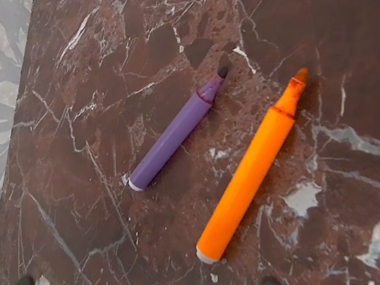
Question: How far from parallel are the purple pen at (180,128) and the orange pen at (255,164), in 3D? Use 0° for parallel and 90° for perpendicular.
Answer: 17°

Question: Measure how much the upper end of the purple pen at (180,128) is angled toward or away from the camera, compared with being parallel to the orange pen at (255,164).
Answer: 12° toward

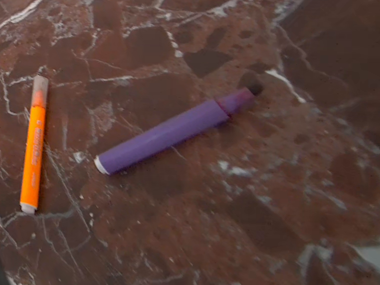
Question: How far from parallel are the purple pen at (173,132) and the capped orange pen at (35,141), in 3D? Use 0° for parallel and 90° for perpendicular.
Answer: 67°

